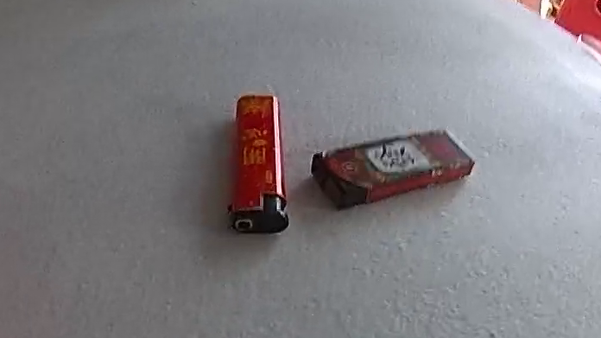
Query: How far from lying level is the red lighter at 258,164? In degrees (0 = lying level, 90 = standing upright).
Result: 3 degrees
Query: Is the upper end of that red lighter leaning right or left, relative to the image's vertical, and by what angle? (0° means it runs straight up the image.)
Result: left by 1 degree
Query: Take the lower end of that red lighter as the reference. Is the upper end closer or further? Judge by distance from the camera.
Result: further
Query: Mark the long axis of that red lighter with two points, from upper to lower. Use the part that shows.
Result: 257,93 and 260,234
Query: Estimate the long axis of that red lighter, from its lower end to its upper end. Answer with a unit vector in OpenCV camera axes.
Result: x=-0.06, y=-0.66, z=0.75
